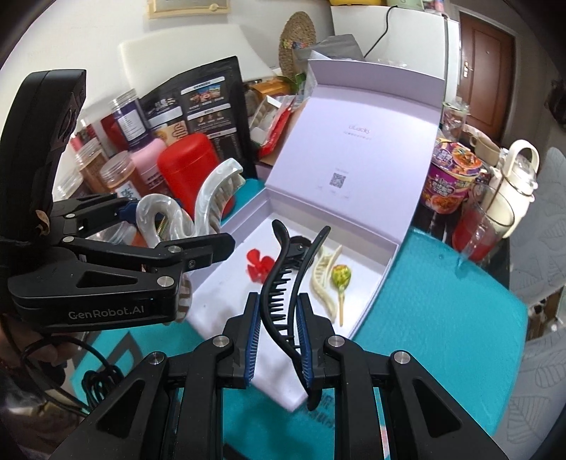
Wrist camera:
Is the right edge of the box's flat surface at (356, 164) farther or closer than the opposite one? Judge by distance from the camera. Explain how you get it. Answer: Normal (right, down, forward): x=-0.47, y=-0.17, z=-0.87
Result: closer
